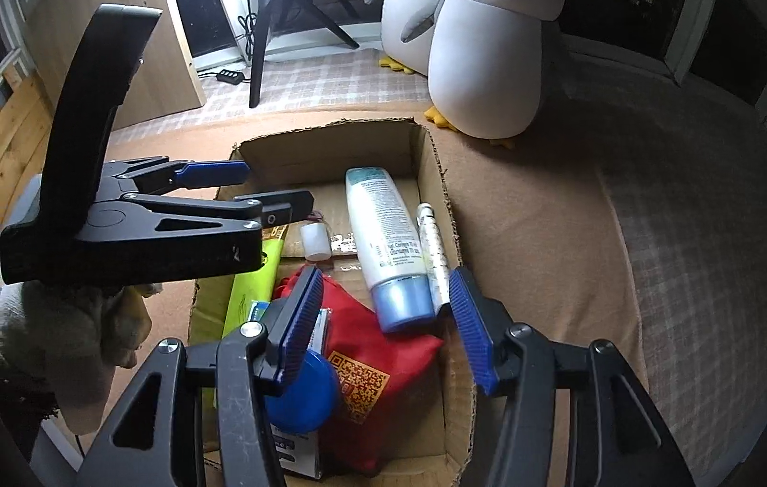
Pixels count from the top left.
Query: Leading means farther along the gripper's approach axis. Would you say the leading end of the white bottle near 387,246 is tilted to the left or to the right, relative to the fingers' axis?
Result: left
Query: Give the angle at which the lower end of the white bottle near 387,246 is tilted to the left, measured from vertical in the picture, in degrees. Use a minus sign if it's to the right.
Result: -17
